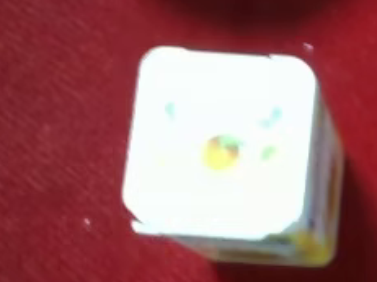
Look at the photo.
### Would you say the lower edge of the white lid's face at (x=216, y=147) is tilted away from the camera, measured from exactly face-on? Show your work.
Normal (right, down, forward): x=-0.21, y=-0.26, z=-0.94
Result: No

